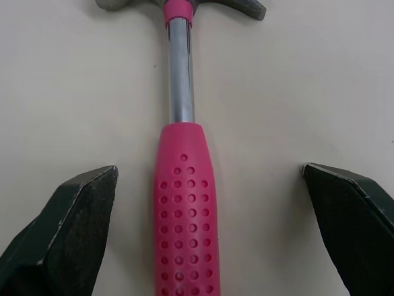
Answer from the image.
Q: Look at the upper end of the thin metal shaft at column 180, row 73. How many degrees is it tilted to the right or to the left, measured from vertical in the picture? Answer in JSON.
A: {"direction": "left", "degrees": 2}
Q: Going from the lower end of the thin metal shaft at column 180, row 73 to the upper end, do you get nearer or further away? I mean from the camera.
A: Further away
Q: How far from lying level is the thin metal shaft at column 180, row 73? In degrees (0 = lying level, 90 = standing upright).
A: 3°
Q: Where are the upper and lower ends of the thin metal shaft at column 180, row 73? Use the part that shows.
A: column 179, row 18 and column 182, row 122
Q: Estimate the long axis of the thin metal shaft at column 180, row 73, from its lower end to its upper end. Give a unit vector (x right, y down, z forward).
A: [-0.04, -0.97, 0.22]
